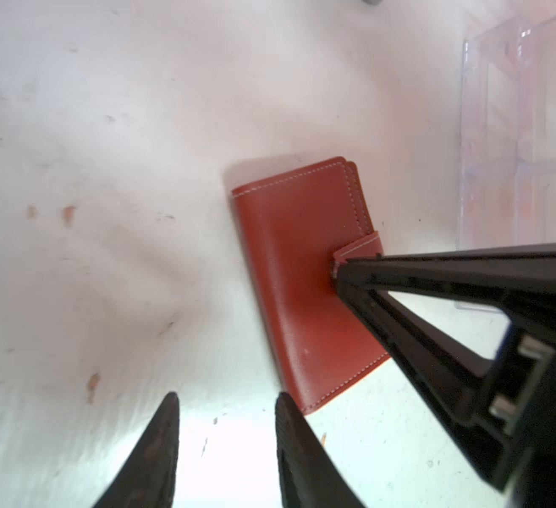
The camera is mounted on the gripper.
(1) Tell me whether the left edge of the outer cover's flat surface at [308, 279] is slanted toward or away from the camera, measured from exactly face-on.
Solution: toward the camera
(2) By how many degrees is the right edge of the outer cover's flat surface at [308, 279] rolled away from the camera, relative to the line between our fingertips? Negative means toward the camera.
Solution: 19
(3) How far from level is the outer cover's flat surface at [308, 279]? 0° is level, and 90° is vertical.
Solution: 4°
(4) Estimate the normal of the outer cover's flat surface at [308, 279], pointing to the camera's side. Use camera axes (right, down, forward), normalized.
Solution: x=0.49, y=-0.03, z=-0.87
